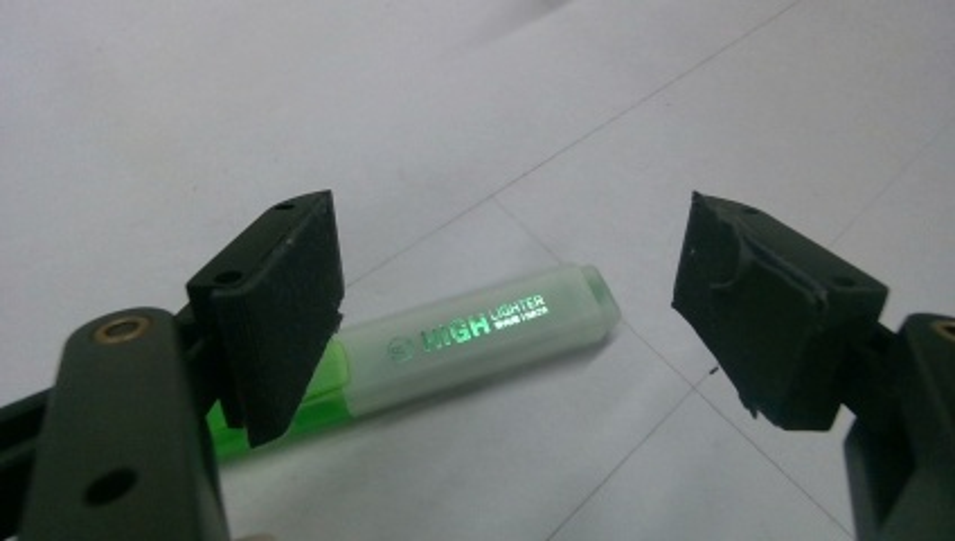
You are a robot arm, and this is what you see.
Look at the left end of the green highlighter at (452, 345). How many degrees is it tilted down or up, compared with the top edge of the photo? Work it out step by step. Ends: left (280, 398); right (613, 294)
Result: 17° down
